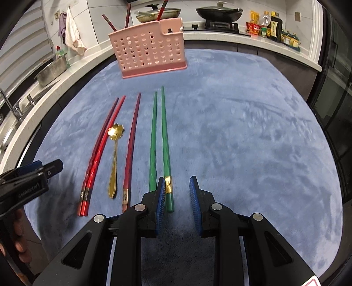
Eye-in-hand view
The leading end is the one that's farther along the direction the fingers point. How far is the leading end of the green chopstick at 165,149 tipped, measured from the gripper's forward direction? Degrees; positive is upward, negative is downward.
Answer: 39
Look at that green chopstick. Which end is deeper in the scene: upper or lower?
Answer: Upper.
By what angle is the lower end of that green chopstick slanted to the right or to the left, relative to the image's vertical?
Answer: 4° right.
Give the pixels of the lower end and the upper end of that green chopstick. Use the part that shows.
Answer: 170,212 and 162,86
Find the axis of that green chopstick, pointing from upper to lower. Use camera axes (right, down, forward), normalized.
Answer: [0.09, 0.78, -0.61]
